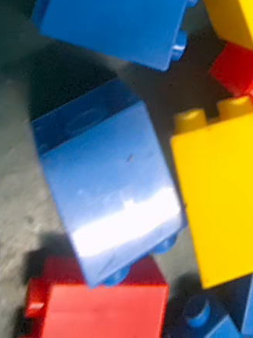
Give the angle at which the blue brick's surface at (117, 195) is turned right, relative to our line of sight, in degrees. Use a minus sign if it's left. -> 14
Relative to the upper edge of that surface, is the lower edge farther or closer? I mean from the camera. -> Farther.
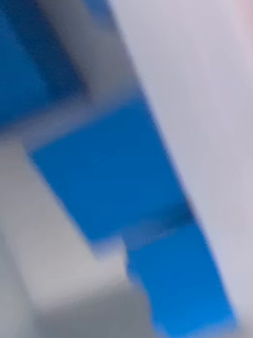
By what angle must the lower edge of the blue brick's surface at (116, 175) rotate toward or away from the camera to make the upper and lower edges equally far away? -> Turn it 8 deg toward the camera.
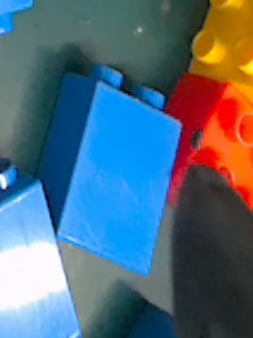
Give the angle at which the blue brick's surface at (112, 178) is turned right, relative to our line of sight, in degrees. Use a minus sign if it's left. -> 34
